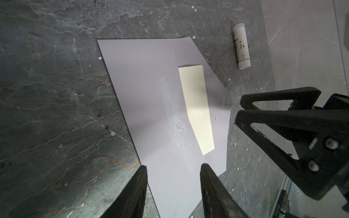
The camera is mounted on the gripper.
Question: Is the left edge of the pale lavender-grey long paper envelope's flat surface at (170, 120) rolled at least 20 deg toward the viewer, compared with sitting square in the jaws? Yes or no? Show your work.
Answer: Normal (right, down, forward): (0.61, -0.08, -0.79)
Line between the fingertips: (1.00, 0.00, 0.01)
Result: yes

